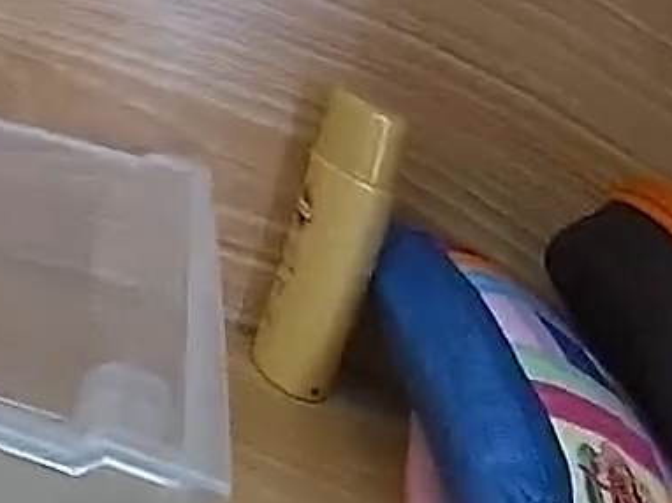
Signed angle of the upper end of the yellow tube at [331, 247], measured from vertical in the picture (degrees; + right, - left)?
15
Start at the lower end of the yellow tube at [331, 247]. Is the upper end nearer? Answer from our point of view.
yes
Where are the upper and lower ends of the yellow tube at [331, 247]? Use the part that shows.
[368, 98] and [287, 396]
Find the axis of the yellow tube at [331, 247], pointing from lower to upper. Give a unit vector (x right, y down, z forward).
[0.32, -0.92, -0.23]
